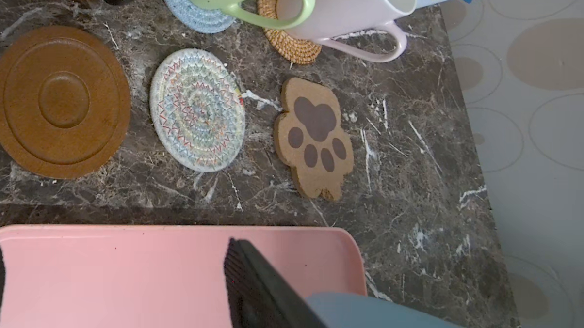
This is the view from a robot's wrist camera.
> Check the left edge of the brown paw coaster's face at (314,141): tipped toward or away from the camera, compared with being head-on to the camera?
Toward.
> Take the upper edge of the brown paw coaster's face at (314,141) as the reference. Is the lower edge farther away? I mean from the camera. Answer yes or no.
No.
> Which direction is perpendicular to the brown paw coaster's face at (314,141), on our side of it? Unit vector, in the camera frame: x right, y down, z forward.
(0.78, -0.08, -0.62)
